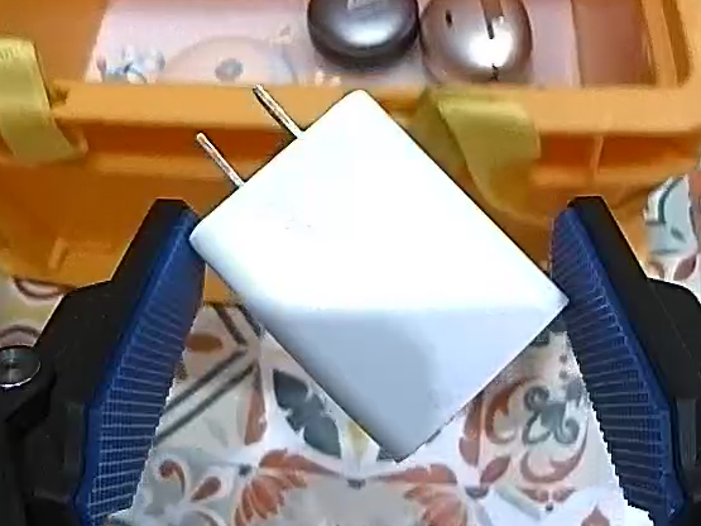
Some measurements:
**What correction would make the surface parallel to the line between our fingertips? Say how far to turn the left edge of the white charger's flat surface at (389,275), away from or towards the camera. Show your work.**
Normal (right, down, forward): [-0.08, -0.12, -0.99]
Line between the fingertips: [1.00, 0.01, -0.03]
Result: turn it 3 deg towards the camera

